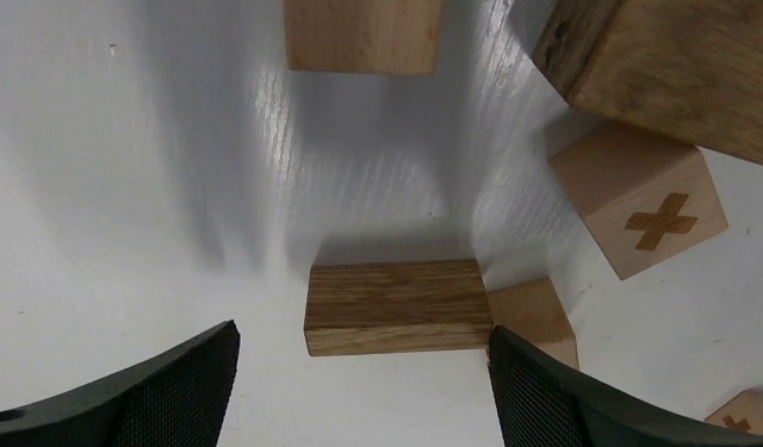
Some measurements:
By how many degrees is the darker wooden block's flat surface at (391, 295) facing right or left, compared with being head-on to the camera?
Left by 1°

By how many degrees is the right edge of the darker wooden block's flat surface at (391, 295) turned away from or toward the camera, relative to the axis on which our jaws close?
Toward by 2°

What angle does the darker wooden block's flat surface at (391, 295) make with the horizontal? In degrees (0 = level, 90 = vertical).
89°

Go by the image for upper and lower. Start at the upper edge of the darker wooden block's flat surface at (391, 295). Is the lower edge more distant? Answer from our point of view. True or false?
False

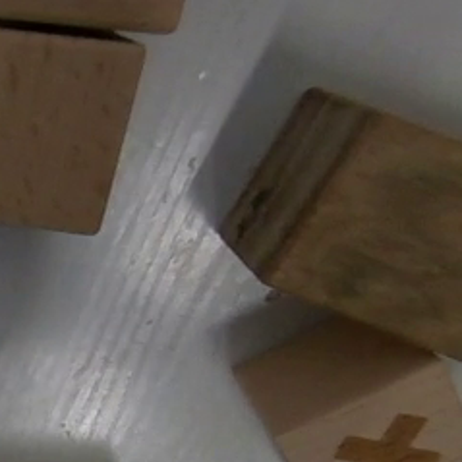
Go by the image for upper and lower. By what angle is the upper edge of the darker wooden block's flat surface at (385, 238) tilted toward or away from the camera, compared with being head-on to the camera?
Toward by 20°

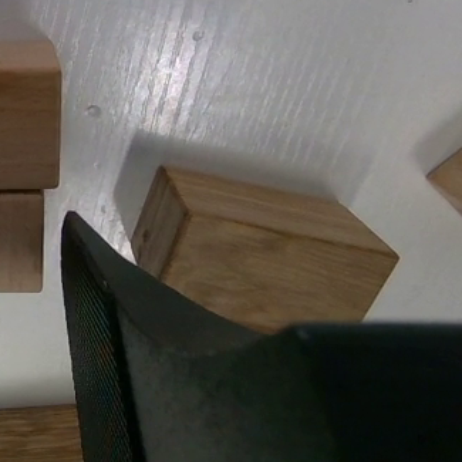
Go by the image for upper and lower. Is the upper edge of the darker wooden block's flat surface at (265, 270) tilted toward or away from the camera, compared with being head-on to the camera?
Toward

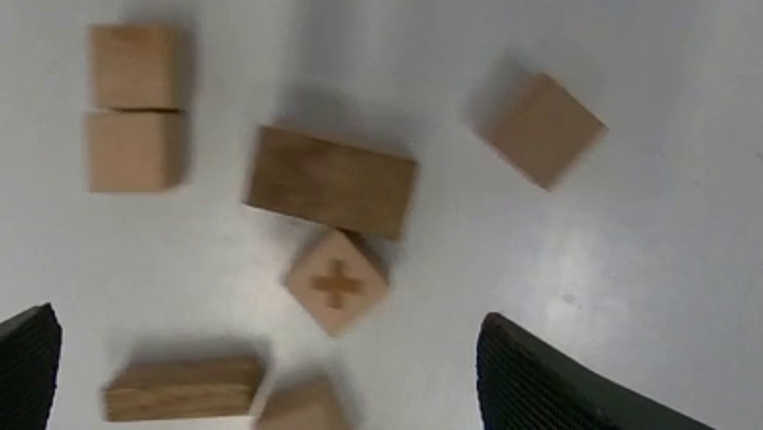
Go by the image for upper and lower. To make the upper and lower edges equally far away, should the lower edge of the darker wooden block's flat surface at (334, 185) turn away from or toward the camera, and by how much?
Turn it toward the camera by 5°

